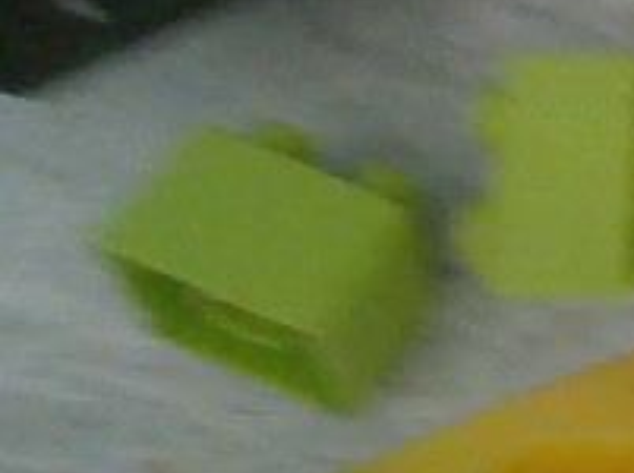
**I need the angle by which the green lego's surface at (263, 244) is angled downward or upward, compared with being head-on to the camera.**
25° upward.

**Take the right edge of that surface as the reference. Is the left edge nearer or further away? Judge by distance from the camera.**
Further away.

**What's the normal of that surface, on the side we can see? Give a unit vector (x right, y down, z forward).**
[-0.20, -0.42, -0.89]

